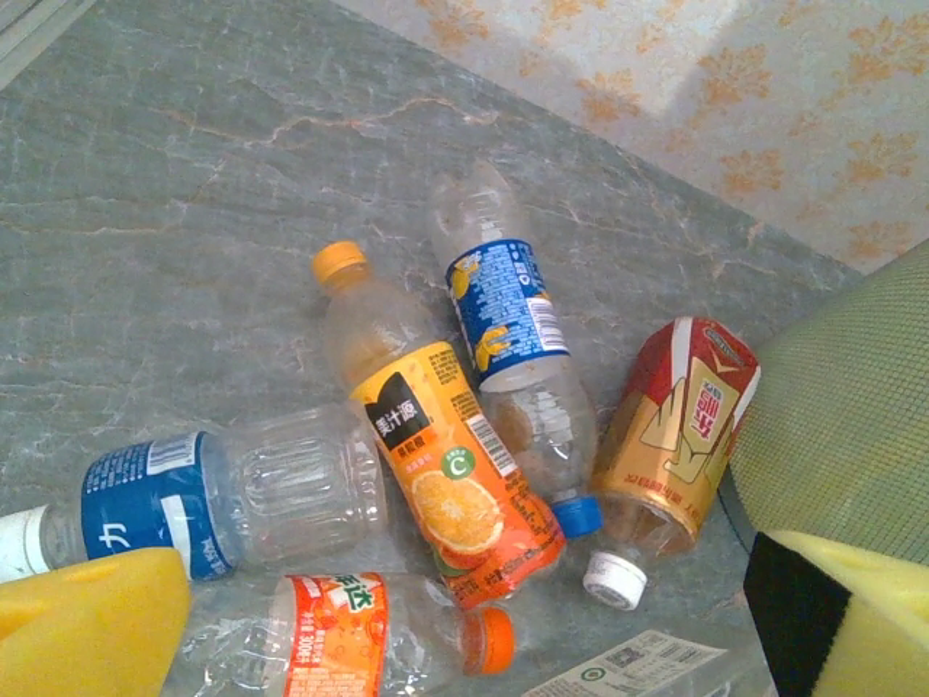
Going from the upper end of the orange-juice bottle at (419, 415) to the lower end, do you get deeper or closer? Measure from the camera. Closer.
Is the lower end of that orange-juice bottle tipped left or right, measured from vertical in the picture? Right.
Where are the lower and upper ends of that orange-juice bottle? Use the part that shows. (521, 587) and (322, 249)
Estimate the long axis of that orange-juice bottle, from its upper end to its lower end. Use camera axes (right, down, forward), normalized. [0.52, 0.81, -0.26]
